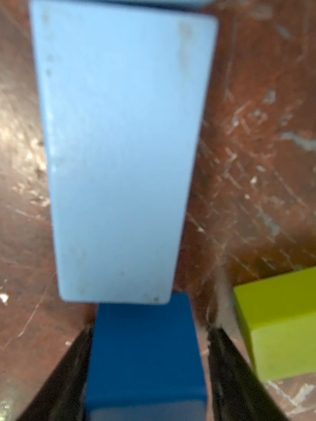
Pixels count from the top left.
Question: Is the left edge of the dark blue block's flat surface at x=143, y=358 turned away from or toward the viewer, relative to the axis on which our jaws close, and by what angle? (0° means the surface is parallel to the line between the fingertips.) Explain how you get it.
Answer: Normal (right, down, forward): x=0.06, y=-0.83, z=-0.56
Line between the fingertips: x=1.00, y=0.01, z=0.02
Result: toward the viewer by 3 degrees

